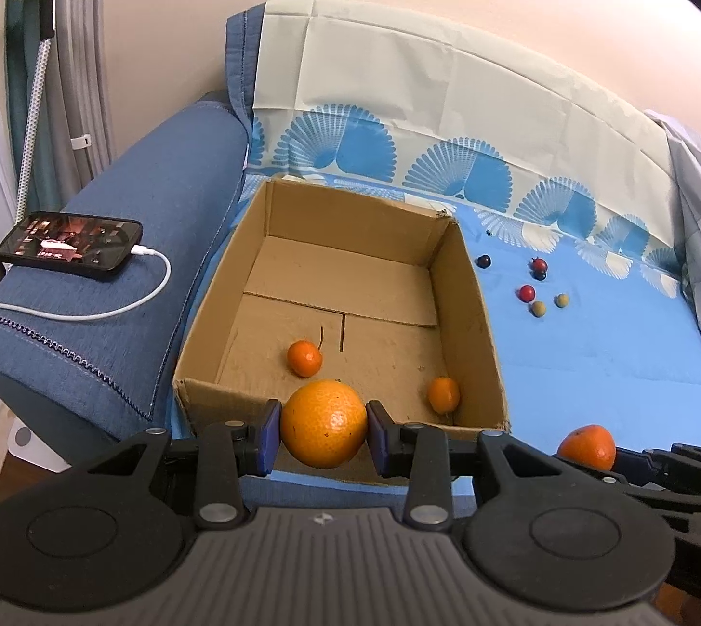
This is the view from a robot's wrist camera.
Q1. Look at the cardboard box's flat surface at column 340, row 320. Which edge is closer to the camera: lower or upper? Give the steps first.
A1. Normal (right, down, forward): (0.21, -0.66, -0.72)
Result: lower

